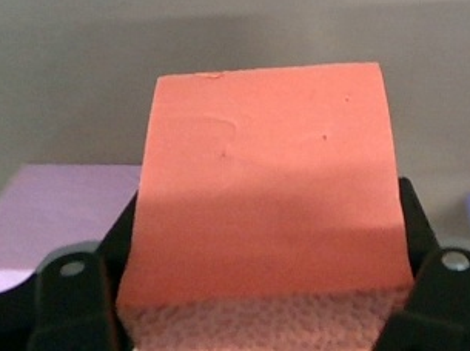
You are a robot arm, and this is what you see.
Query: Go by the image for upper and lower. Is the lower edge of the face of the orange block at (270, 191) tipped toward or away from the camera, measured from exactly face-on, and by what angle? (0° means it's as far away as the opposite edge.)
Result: 34 deg toward
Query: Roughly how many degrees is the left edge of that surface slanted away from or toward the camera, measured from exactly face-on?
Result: 6 deg away
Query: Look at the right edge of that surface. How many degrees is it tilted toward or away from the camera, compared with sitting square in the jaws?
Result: 1 deg toward
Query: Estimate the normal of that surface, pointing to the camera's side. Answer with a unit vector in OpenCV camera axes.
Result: (-0.12, -0.58, -0.81)
